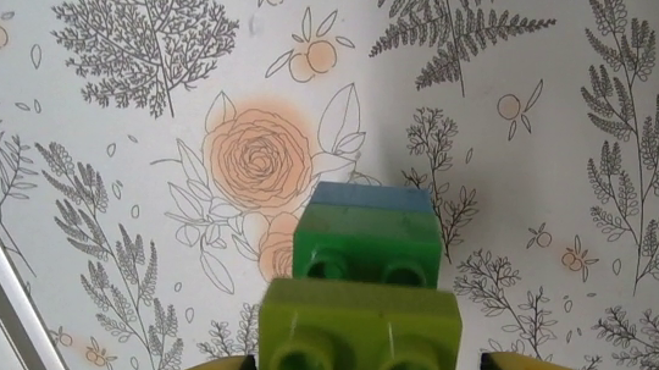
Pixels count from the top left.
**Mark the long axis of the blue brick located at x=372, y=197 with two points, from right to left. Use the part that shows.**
x=433, y=201 and x=311, y=193

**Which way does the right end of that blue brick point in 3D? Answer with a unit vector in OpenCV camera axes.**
x=1.00, y=0.06, z=-0.07

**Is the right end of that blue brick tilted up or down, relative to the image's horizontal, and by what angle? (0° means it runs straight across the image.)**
down by 4°

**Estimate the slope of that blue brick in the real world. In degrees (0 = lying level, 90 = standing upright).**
2°

